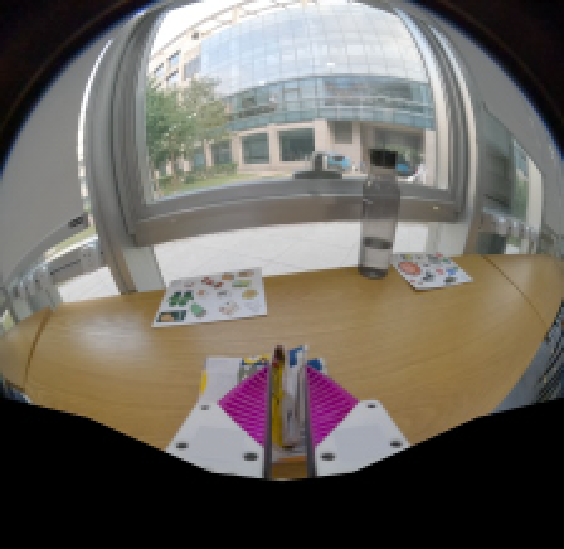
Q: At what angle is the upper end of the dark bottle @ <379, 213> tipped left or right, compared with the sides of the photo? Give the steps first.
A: Ends: upper <382, 149>; lower <371, 277>
Result: Right by 5°.
